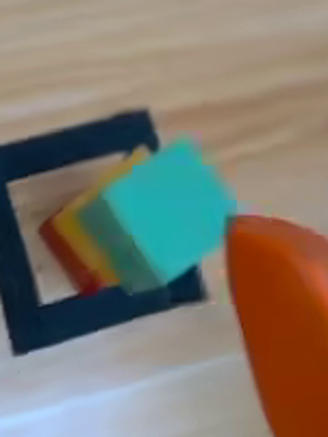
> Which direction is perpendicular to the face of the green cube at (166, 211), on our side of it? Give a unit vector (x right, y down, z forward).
x=0.33, y=-0.15, z=-0.93
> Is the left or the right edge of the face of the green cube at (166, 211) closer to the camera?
Left.
